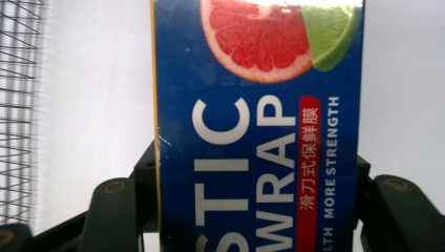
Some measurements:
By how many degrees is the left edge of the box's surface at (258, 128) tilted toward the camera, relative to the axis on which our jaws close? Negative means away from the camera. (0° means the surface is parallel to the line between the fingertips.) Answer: 0
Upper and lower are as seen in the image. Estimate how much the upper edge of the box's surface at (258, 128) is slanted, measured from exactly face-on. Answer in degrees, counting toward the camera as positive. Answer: 7
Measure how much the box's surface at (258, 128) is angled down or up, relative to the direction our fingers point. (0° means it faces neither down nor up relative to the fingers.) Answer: Up by 12°.
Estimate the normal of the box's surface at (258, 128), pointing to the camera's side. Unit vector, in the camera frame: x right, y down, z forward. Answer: x=0.00, y=0.10, z=-0.99
